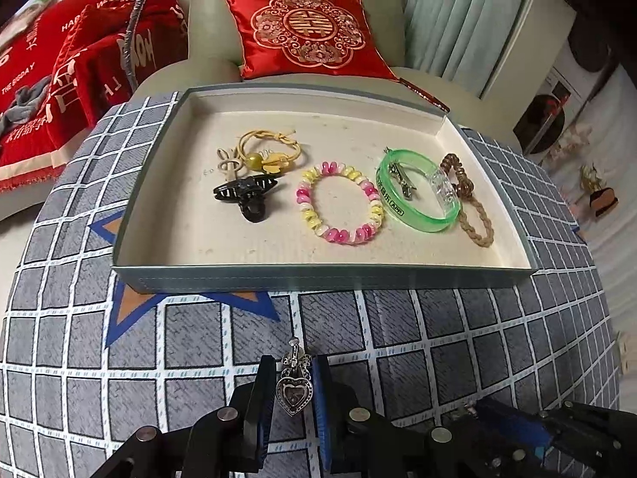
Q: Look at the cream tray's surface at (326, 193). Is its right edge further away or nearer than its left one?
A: further away
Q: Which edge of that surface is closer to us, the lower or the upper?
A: lower
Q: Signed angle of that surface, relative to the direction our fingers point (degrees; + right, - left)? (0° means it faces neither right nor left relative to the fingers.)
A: 6
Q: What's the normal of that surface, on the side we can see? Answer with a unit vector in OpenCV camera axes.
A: (0.18, -0.56, -0.81)
